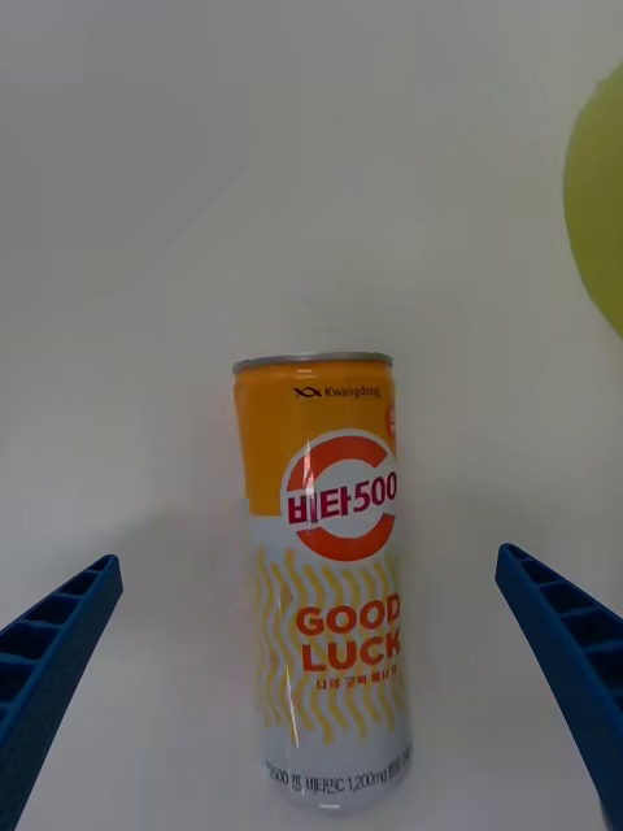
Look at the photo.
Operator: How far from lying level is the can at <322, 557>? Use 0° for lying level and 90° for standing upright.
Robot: 1 degree.
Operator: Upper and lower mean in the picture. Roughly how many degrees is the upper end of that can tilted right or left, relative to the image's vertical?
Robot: 1 degree left.
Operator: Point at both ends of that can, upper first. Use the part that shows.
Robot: <318, 353> and <327, 811>
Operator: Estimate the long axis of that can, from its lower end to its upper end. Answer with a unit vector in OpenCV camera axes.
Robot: [-0.02, -1.00, -0.02]
